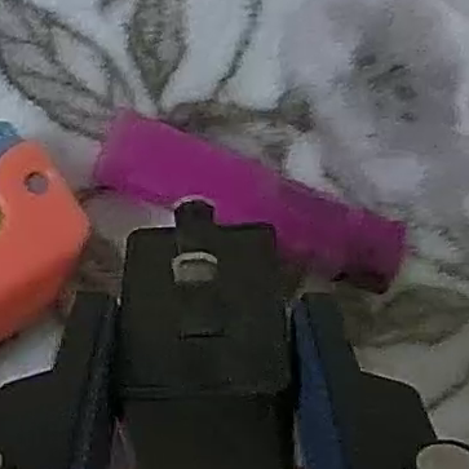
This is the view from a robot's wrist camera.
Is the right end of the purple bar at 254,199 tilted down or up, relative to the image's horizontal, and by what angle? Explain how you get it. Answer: Ends: right 401,262; left 107,134
Result: down by 24 degrees
